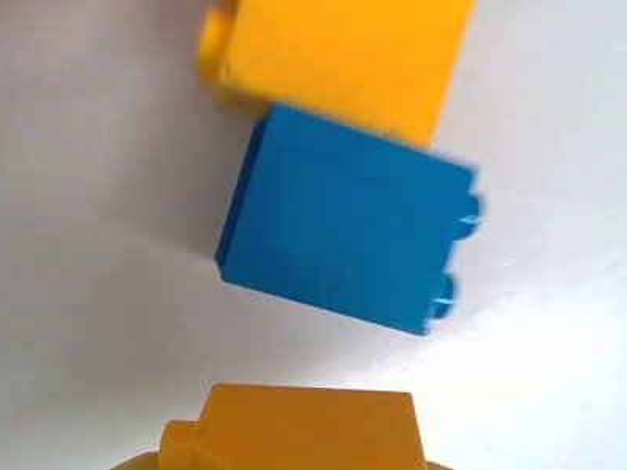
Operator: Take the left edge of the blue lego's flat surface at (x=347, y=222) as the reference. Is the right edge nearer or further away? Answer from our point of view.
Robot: further away
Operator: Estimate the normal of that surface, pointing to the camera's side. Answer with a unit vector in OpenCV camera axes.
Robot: (0.19, 0.06, -0.98)
